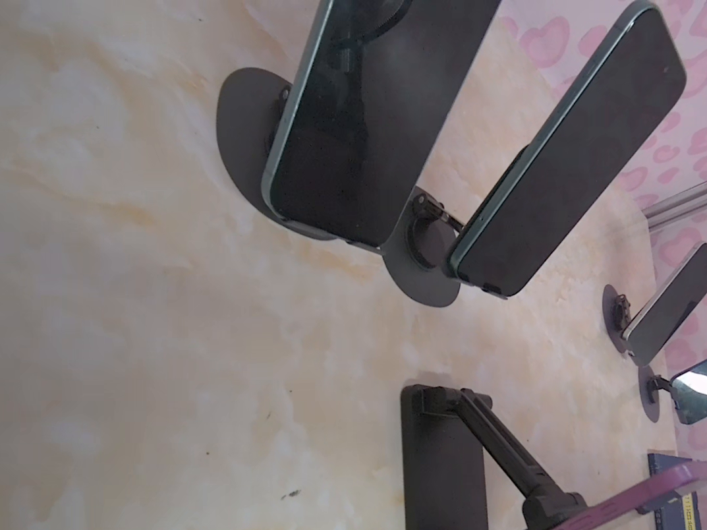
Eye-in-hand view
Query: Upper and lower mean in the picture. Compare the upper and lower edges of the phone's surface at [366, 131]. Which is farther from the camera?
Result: Lower
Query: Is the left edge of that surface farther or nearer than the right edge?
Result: Nearer
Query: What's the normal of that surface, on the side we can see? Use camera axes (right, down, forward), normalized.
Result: x=0.47, y=0.47, z=-0.75
